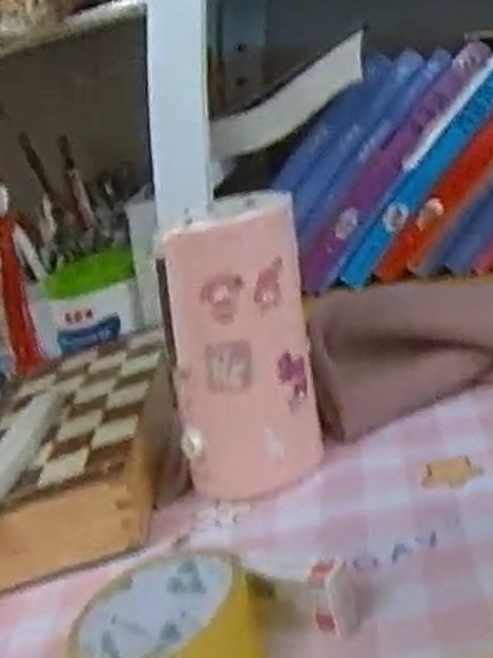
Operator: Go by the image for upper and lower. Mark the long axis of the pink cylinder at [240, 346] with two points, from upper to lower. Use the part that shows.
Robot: [228, 197] and [263, 495]
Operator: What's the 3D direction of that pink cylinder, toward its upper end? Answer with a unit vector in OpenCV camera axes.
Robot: [-0.16, -0.95, -0.26]
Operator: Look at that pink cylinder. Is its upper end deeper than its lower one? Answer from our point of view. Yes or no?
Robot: no
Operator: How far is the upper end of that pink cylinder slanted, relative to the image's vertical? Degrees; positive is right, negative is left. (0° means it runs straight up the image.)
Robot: -7
